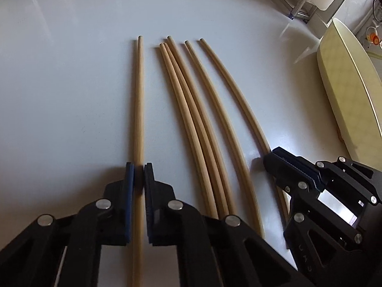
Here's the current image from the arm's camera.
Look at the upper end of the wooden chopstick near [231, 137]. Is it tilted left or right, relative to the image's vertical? Left.
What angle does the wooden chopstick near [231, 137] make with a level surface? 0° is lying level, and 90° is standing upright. 0°.
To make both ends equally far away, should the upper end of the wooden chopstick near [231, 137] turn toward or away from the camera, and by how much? Turn it toward the camera by 8°.
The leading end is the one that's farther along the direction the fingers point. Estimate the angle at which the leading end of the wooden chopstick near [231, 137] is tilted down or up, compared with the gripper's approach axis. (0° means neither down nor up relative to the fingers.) Up by 54°.
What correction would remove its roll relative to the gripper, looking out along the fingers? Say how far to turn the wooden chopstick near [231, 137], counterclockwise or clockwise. Turn it clockwise by 19°.
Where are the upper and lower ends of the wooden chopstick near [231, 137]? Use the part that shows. [185, 41] and [260, 239]
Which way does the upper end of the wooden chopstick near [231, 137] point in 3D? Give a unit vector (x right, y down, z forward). x=-0.33, y=-0.93, z=0.15
